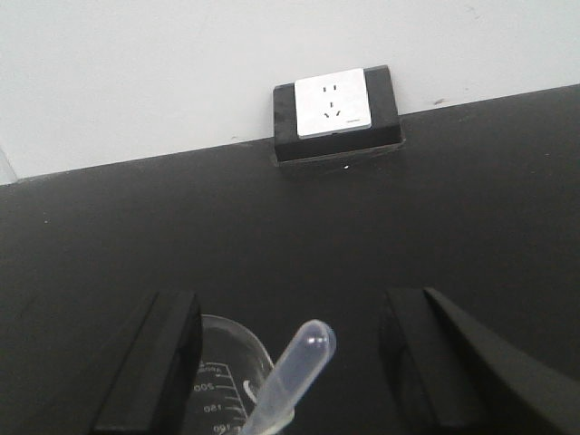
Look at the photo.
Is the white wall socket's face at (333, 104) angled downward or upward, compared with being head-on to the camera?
up
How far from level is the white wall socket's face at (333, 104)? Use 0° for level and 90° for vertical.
30 degrees
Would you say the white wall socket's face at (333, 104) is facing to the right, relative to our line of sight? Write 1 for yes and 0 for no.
0
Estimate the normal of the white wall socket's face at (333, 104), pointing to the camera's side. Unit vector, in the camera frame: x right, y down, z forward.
x=-0.26, y=-0.43, z=-0.86
